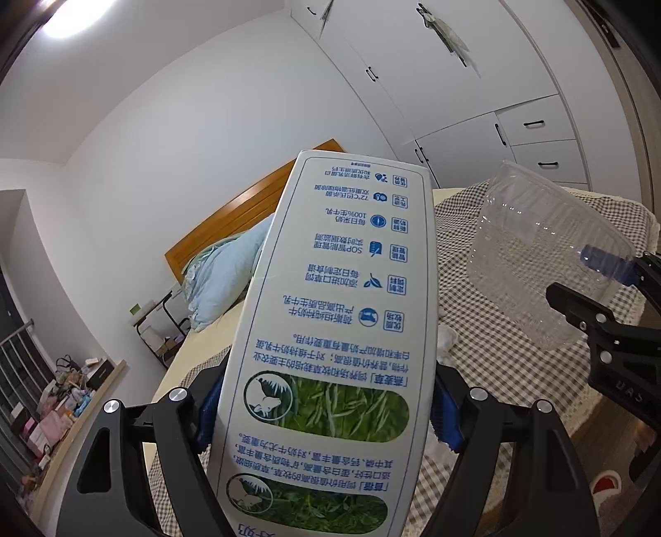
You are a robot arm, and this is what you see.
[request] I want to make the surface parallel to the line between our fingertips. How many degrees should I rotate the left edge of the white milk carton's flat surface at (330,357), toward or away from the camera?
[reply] turn it toward the camera by 2 deg
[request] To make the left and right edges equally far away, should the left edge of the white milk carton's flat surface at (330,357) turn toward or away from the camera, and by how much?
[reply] 0 deg
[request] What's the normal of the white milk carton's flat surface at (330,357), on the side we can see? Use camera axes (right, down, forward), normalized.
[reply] x=0.00, y=-0.44, z=-0.90
